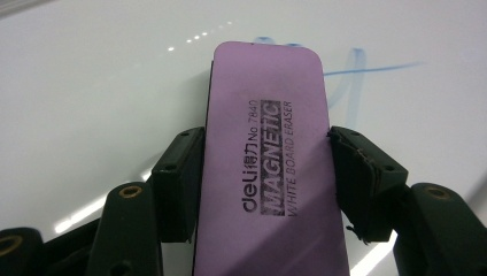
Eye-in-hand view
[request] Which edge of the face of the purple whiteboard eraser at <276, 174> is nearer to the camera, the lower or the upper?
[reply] the lower edge
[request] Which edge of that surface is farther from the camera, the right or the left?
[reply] the right edge
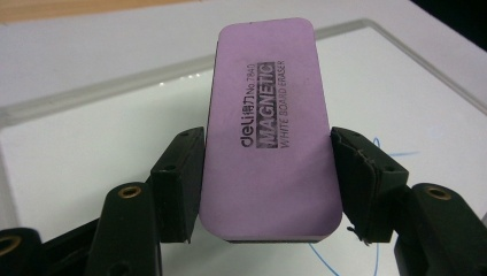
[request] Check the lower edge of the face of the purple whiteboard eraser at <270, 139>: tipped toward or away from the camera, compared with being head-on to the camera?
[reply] toward the camera
